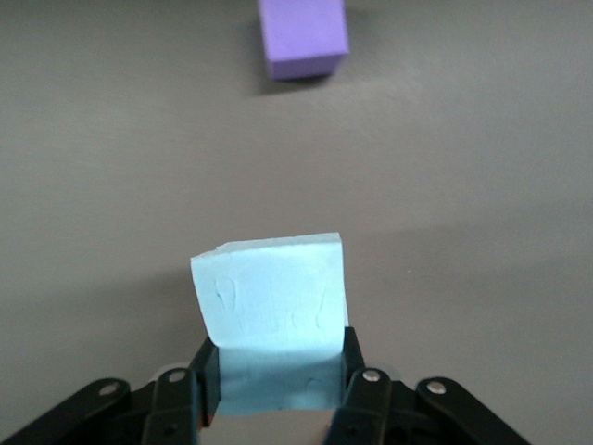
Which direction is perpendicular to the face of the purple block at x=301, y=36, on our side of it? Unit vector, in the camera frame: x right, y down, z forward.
x=0.03, y=0.24, z=-0.97
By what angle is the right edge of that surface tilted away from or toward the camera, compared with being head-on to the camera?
away from the camera by 3 deg
